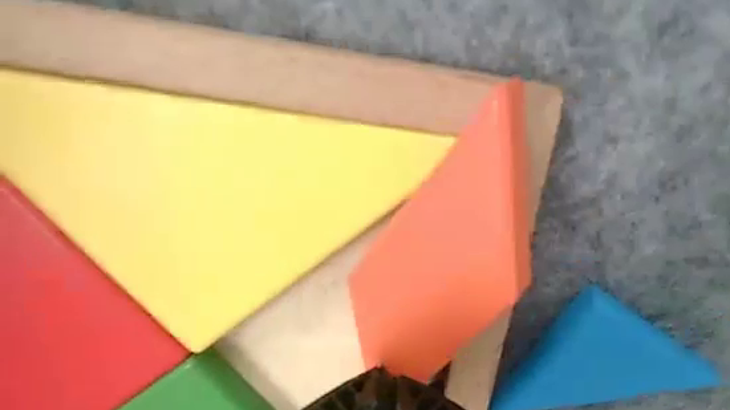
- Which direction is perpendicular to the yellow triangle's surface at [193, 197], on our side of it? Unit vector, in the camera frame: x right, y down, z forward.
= (-0.15, 0.28, -0.95)
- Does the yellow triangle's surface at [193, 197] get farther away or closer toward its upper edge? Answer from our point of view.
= closer
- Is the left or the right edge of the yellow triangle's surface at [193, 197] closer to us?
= right
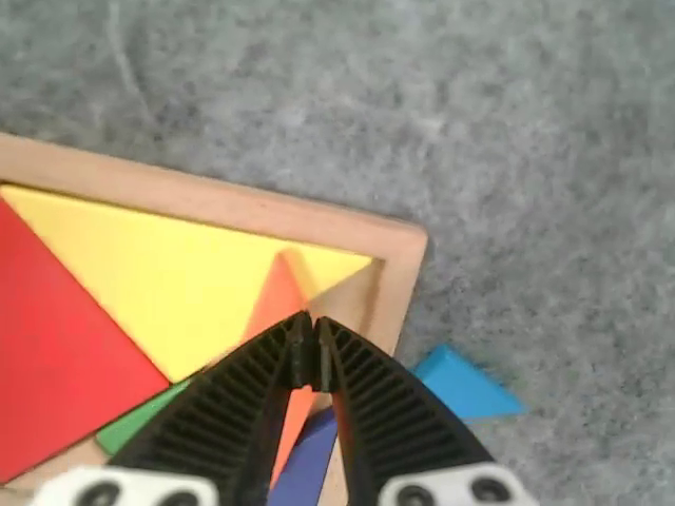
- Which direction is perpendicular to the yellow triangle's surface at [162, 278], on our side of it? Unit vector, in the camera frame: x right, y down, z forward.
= (0.02, 0.28, -0.96)
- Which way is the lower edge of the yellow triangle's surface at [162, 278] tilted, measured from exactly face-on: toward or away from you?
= away
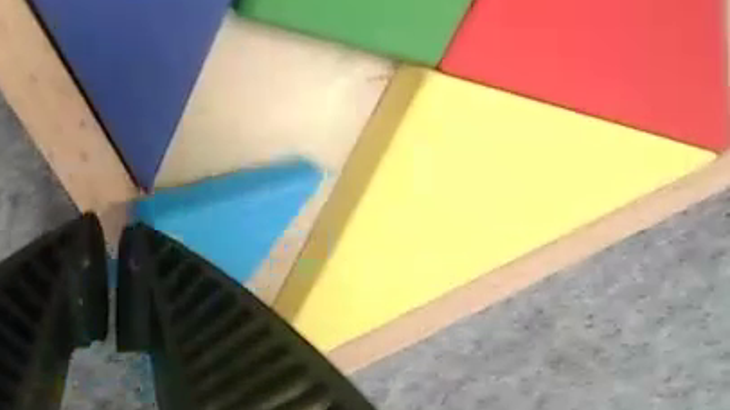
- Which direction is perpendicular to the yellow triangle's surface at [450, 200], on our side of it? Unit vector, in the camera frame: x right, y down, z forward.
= (0.43, 0.55, -0.72)
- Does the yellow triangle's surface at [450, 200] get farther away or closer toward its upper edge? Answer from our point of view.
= closer
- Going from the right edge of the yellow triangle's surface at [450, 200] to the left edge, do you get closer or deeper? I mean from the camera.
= closer
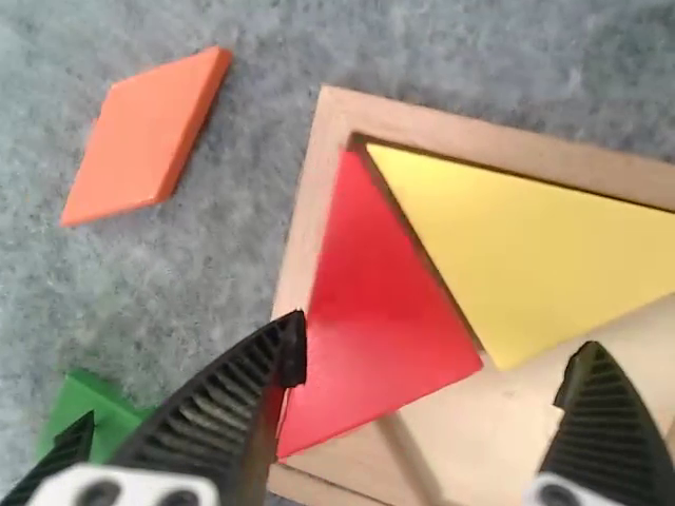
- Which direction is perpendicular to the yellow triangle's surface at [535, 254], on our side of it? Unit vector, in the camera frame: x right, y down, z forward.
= (-0.24, 0.17, -0.96)
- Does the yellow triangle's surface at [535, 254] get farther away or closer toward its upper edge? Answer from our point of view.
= closer
